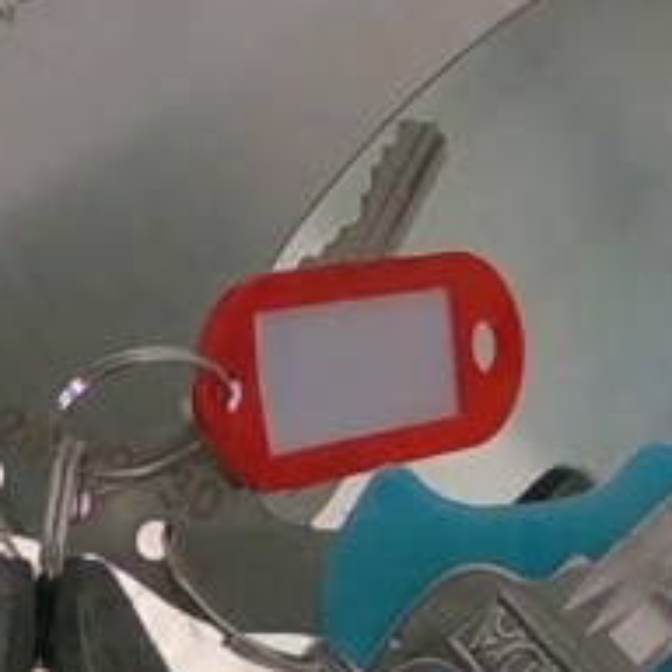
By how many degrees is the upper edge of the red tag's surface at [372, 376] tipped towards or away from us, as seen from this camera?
Towards by 4 deg

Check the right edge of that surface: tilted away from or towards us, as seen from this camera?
Away

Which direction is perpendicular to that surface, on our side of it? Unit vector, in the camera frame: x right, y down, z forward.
(0.25, 0.04, -0.97)

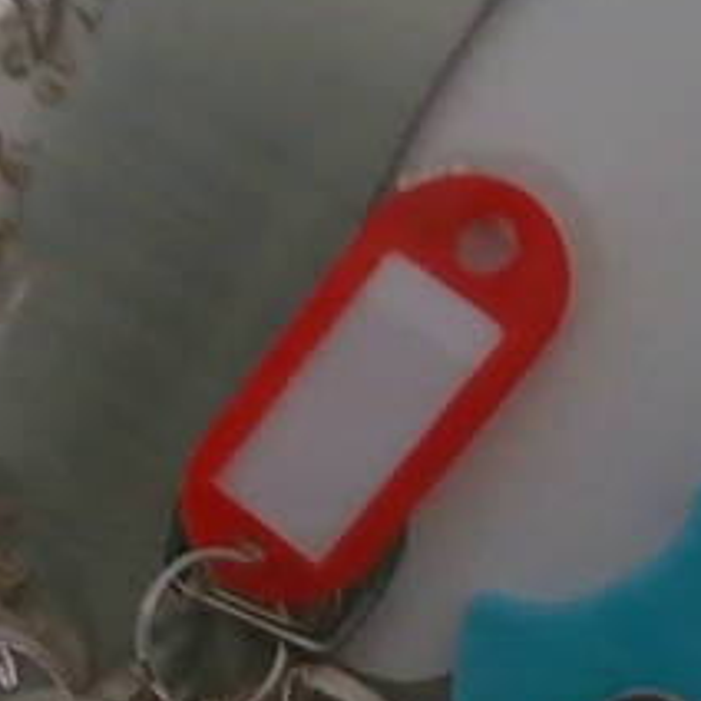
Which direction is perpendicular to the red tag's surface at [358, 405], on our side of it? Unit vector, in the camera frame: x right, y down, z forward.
(-0.04, -0.16, -0.99)

